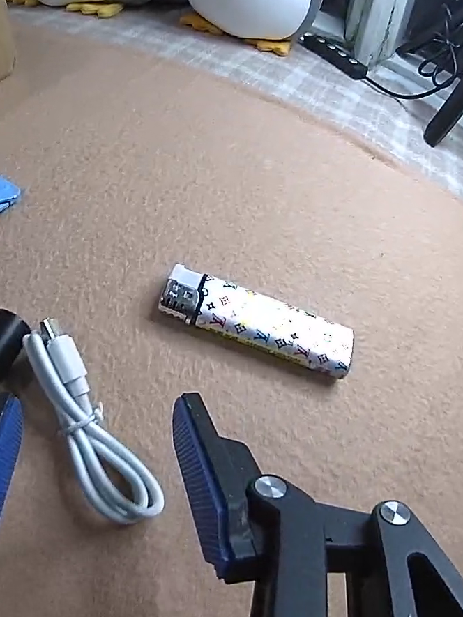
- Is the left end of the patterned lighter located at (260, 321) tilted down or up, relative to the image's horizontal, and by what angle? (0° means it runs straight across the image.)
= 22° up
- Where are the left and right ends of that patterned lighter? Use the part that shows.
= (165, 284) and (353, 359)
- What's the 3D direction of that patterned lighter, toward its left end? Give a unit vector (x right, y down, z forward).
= (-0.93, -0.36, 0.00)
